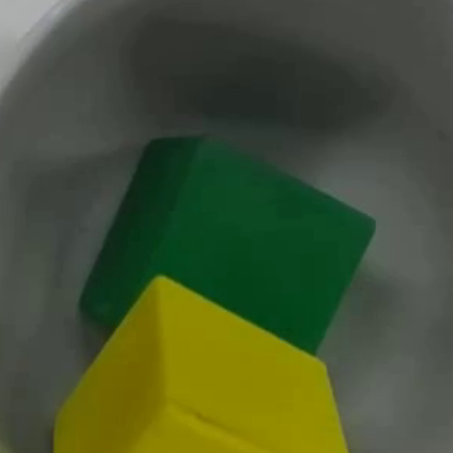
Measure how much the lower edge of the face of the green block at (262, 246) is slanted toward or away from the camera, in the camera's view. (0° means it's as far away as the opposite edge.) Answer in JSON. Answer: {"direction": "away", "degrees": 2}
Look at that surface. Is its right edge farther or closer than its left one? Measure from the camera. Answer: Farther
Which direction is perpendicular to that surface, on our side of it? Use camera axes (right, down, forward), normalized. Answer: (0.32, 0.01, -0.95)
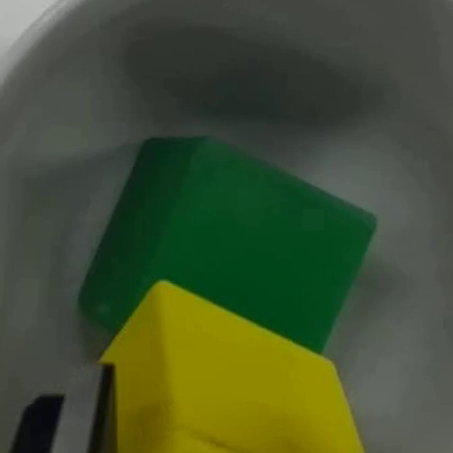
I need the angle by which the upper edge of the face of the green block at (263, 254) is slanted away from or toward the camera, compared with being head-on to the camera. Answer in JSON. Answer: {"direction": "toward", "degrees": 5}
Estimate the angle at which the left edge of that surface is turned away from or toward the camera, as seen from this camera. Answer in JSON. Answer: {"direction": "toward", "degrees": 22}
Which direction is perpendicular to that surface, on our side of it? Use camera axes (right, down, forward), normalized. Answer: (0.33, 0.06, -0.94)
